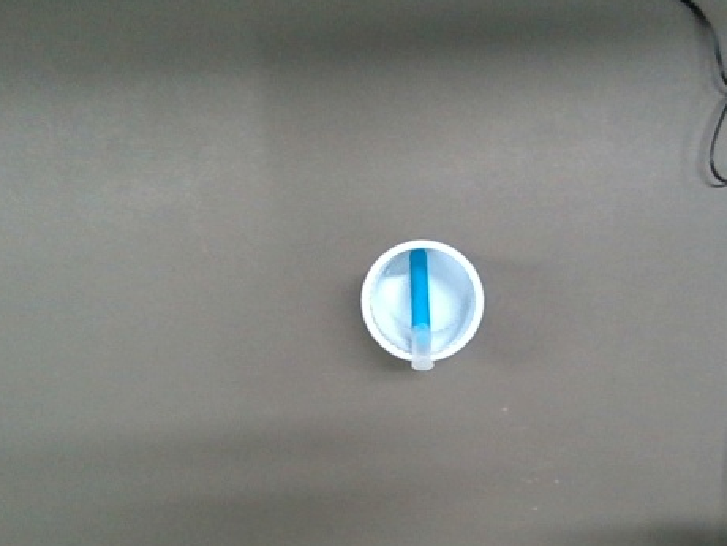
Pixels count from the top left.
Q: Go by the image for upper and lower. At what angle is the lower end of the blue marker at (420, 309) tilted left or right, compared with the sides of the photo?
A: Right by 2°.
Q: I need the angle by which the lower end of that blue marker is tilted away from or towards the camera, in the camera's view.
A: Towards the camera by 39°.
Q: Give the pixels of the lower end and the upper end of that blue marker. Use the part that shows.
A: (422, 369) and (418, 249)
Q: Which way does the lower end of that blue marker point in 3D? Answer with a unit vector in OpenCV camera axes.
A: (-0.03, 0.75, -0.66)
